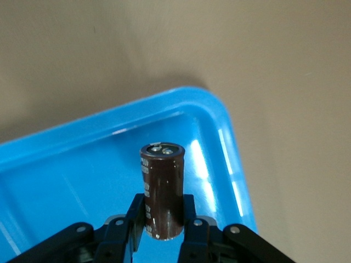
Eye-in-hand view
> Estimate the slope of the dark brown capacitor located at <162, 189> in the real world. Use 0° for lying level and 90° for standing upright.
0°
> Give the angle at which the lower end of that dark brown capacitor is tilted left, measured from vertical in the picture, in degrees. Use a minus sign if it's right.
-2
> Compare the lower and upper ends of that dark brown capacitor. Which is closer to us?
upper
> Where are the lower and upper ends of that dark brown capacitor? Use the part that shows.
<164, 240> and <161, 142>
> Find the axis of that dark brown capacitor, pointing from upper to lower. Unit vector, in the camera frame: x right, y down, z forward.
x=0.01, y=0.98, z=0.21
